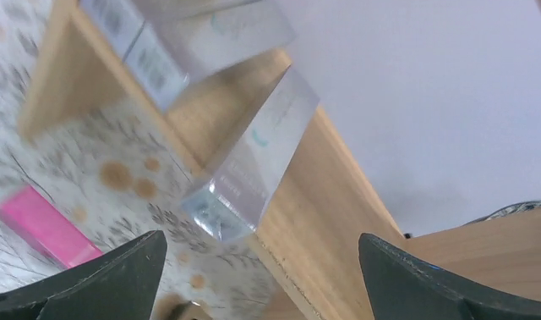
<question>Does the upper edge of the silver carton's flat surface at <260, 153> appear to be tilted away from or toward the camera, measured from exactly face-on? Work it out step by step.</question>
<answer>Normal (right, down, forward): [0.67, -0.38, -0.64]
Result: away from the camera</answer>
